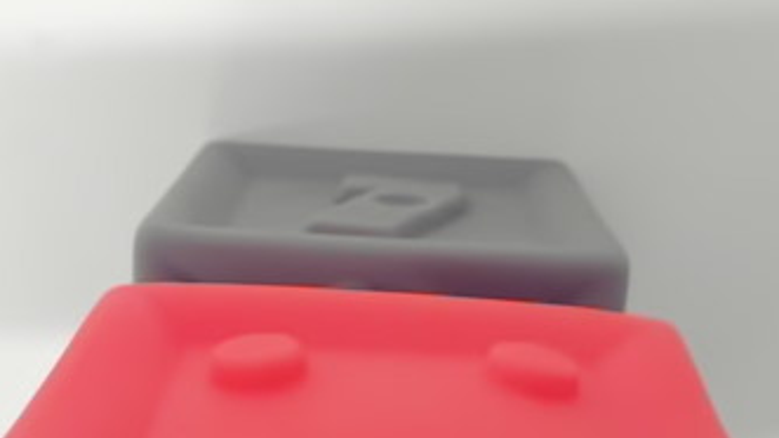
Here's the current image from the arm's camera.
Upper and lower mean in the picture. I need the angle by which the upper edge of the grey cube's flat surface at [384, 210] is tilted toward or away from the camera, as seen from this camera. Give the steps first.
Normal (right, down, forward): [0.05, -0.96, -0.26]
Result: away by 75 deg

